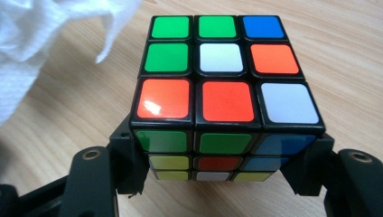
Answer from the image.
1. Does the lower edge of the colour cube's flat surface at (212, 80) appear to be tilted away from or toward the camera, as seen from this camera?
Toward the camera
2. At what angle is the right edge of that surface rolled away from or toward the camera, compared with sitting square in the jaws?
1° away from the camera
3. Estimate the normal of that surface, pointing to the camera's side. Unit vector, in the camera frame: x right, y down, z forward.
(0.02, -0.53, -0.85)
